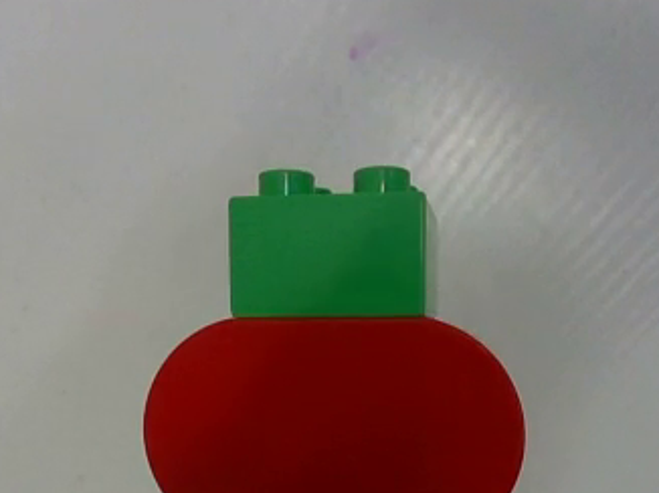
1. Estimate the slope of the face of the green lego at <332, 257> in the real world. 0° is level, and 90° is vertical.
11°
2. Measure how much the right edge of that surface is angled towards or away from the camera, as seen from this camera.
towards by 9°
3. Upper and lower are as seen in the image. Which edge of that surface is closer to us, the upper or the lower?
lower
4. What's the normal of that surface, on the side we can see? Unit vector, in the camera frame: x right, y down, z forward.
[-0.16, -0.18, -0.97]
